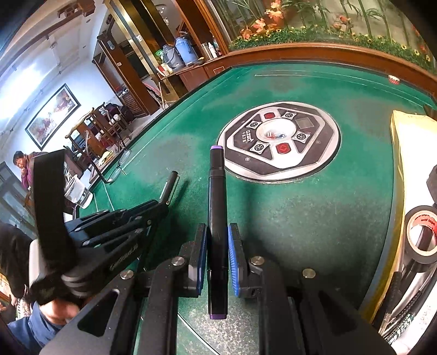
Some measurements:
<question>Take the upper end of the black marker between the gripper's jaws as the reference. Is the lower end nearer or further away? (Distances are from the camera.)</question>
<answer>nearer</answer>
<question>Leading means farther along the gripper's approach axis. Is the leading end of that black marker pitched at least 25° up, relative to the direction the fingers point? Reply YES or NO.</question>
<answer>YES</answer>
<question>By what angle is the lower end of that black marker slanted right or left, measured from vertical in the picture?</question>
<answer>0°</answer>
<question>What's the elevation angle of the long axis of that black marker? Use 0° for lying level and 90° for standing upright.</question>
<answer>6°</answer>
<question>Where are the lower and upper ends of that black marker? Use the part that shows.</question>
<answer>column 217, row 319 and column 217, row 145</answer>
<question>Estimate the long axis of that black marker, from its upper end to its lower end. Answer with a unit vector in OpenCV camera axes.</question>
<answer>x=0.01, y=0.81, z=-0.58</answer>
